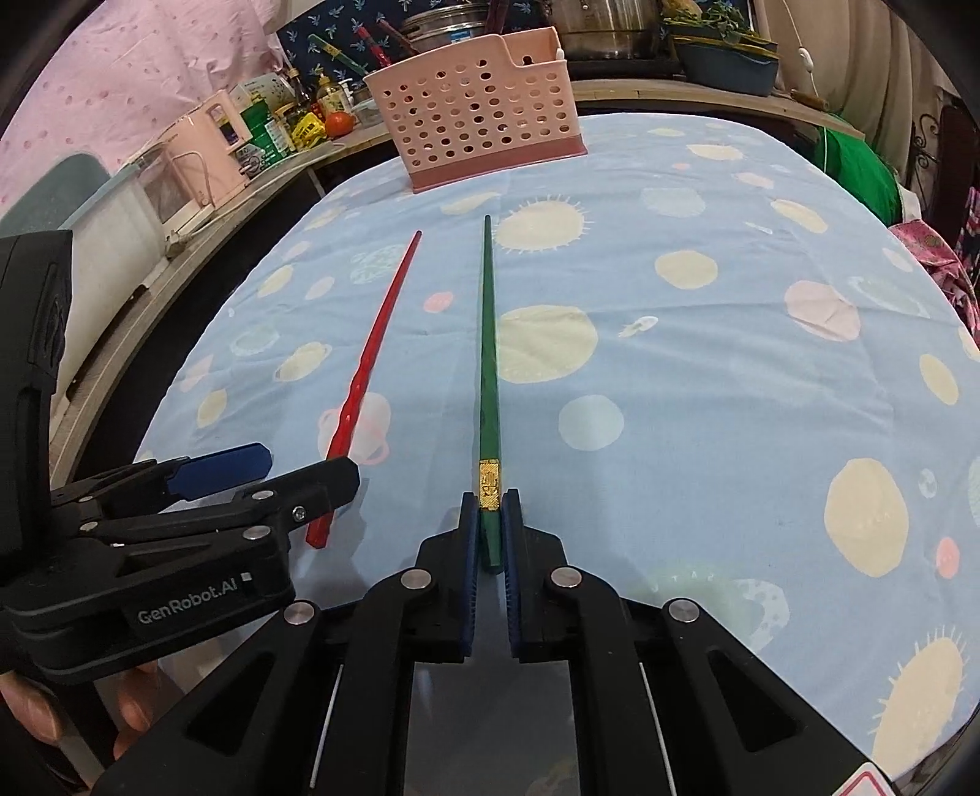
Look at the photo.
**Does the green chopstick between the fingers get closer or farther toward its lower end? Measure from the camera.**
closer

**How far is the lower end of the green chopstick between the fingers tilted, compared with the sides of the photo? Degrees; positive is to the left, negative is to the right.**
-1

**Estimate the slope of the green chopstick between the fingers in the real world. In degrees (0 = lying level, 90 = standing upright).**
2 deg

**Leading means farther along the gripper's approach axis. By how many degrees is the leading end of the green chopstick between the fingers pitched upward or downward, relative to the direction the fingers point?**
38 deg up

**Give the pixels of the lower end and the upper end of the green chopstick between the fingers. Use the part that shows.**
(491, 574) and (486, 215)

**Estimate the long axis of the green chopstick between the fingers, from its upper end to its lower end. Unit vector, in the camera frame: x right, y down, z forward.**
[0.01, 0.77, -0.63]

